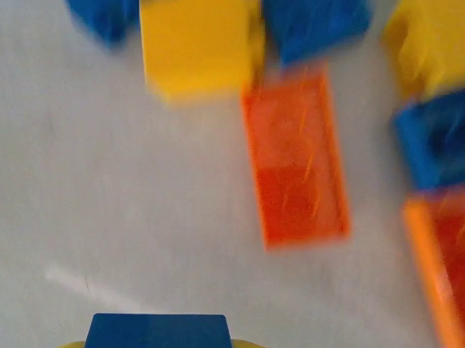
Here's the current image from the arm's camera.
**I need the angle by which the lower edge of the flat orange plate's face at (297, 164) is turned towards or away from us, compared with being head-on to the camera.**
towards by 5 deg

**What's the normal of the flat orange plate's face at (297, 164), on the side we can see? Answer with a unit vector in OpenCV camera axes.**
[-0.06, -0.07, -1.00]

